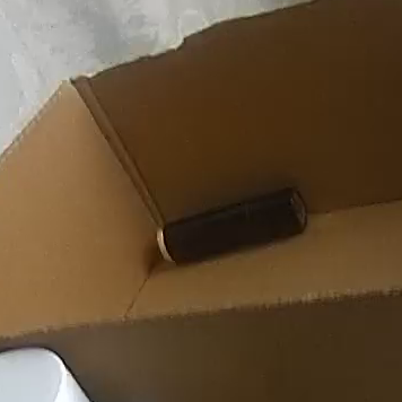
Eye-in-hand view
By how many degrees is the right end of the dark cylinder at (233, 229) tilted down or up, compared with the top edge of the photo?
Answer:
16 degrees up
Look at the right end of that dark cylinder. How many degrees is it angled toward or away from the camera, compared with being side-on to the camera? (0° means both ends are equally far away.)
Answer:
23 degrees toward
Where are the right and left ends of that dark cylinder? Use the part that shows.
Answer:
(307, 208) and (160, 250)
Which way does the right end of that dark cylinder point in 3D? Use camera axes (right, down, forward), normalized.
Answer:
(0.87, -0.28, -0.41)
